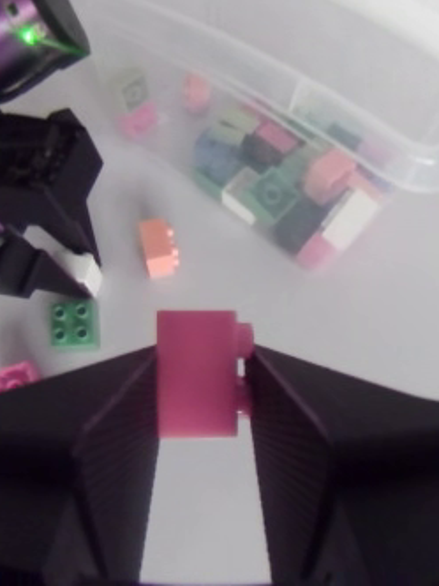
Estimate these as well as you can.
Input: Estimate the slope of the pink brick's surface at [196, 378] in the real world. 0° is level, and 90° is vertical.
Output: 15°.
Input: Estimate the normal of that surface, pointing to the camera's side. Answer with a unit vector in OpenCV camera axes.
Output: x=0.01, y=-0.11, z=-0.99
